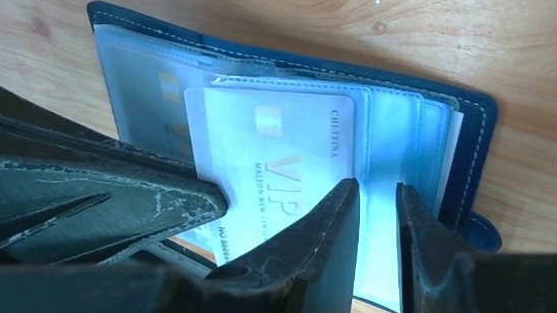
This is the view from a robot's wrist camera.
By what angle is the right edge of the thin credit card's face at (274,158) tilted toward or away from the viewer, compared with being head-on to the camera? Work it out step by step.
Normal (right, down, forward): [-0.23, 0.50, -0.83]
Result: 16 deg toward the viewer

